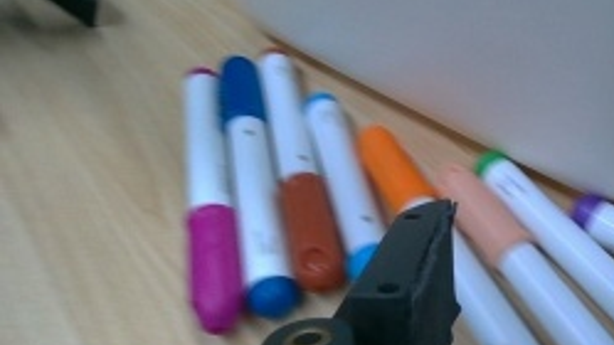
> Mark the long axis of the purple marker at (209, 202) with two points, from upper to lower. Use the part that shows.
(198, 69) and (220, 331)
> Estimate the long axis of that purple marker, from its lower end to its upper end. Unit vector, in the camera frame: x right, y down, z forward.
x=-0.15, y=-0.66, z=0.73
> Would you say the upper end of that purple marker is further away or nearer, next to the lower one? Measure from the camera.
Further away.
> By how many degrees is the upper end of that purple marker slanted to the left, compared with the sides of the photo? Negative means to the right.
5
